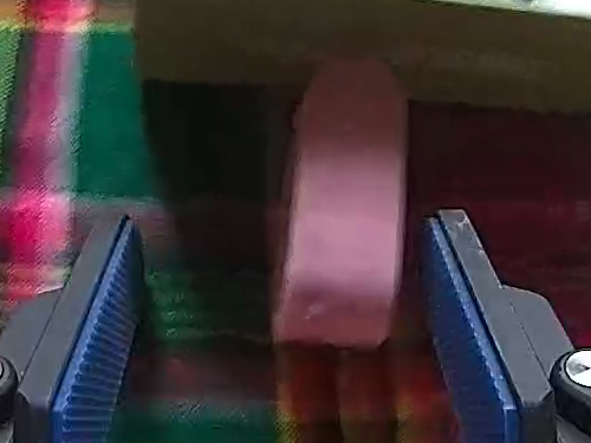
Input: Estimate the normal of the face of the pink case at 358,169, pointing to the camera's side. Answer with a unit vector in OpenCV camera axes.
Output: [0.15, -0.42, -0.90]
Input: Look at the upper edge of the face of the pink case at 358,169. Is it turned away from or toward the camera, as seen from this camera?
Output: Away.
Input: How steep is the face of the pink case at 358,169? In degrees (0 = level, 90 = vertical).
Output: 5 degrees.
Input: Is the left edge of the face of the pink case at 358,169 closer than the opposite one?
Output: Yes.
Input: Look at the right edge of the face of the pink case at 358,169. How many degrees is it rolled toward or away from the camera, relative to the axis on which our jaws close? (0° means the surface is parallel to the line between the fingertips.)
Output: 7 degrees away.
